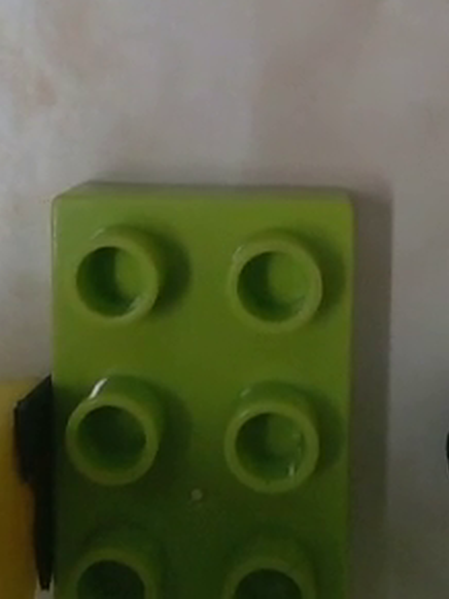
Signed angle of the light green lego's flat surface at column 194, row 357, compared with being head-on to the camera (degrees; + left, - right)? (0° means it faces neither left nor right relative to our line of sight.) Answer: 8
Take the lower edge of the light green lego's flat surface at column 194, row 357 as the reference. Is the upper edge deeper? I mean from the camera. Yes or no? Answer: no
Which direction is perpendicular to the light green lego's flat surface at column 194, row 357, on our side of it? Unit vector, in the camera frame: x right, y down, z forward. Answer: [-0.10, 0.27, -0.96]
